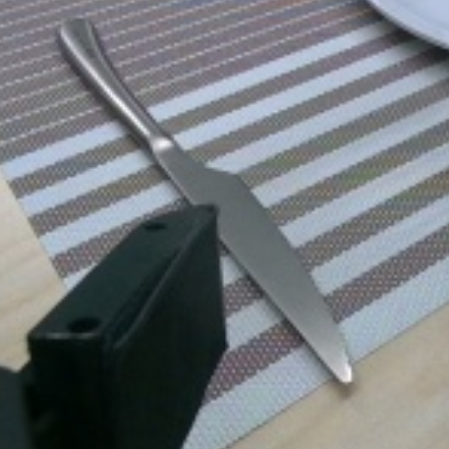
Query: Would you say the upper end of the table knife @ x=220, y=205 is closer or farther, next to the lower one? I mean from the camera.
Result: farther
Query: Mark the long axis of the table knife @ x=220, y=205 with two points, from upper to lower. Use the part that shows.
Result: x=59, y=27 and x=366, y=365
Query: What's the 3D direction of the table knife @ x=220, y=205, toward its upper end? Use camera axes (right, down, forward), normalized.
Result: x=-0.51, y=-0.59, z=0.63
